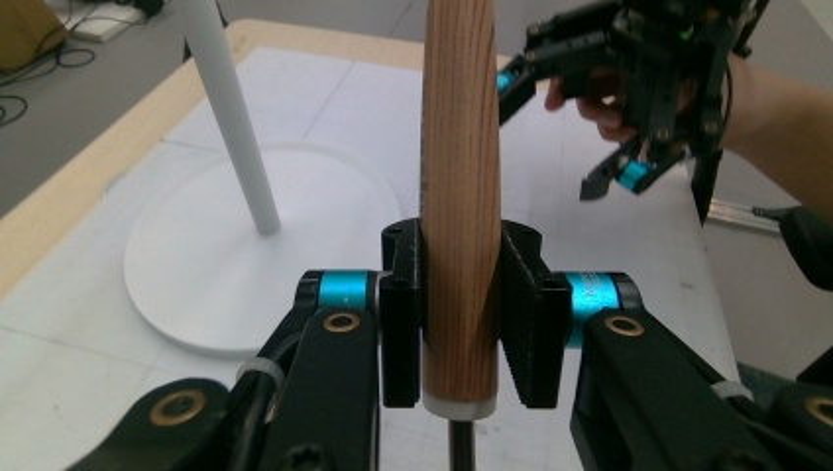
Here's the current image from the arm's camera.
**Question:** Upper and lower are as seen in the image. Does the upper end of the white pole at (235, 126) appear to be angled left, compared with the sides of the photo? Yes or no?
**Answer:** yes

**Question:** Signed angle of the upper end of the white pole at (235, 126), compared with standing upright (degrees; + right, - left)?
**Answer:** 0

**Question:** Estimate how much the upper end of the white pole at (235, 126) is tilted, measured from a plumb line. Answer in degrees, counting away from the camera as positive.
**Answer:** -1

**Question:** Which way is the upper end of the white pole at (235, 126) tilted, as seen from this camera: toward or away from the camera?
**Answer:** toward the camera

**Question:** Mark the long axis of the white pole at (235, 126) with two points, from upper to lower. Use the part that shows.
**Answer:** (191, 0) and (272, 232)

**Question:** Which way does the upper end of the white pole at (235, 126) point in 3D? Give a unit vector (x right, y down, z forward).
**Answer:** (0.05, -0.61, -0.79)

